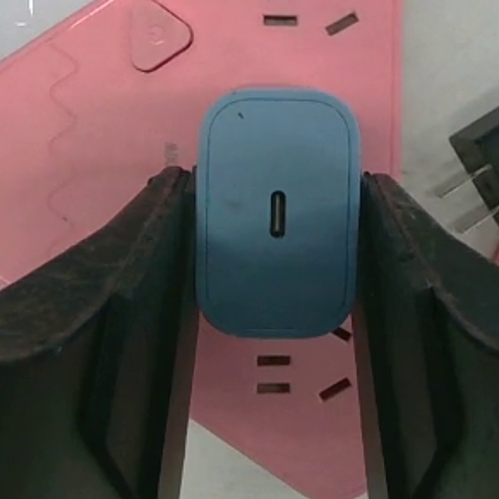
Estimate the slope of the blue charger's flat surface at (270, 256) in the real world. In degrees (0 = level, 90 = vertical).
4 degrees
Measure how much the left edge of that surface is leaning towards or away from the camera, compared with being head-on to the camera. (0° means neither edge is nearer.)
towards by 4 degrees
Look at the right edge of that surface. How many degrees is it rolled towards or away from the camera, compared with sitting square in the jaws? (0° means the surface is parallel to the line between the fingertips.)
away by 5 degrees
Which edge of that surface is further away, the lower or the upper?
lower
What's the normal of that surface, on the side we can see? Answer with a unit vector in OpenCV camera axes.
x=0.04, y=0.21, z=-0.98
